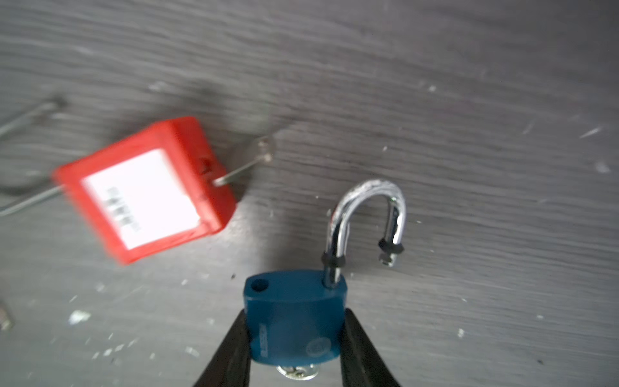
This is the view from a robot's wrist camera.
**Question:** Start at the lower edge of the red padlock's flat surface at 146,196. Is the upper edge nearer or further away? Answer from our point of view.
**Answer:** nearer

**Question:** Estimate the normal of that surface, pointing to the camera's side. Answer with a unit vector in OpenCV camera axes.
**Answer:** (0.05, 0.37, -0.93)

